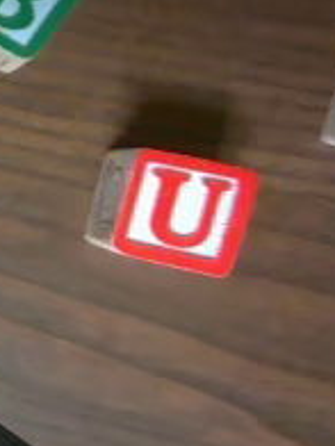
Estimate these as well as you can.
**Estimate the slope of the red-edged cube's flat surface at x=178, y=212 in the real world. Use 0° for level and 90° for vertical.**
1°

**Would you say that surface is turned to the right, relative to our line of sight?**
yes

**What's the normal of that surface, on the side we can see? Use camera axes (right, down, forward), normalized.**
x=0.31, y=0.06, z=-0.95

